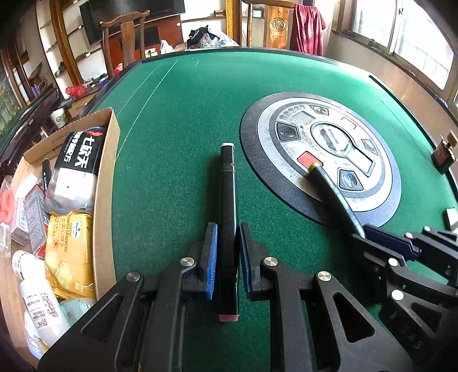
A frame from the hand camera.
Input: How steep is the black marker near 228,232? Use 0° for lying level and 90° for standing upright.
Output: 1°.
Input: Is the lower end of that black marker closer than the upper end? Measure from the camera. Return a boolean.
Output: True
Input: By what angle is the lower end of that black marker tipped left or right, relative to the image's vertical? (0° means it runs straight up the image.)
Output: 0°.
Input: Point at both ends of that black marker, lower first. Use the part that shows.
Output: 228,321 and 228,142
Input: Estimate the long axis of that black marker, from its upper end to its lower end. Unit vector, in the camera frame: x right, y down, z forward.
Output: (0.00, 0.83, -0.55)
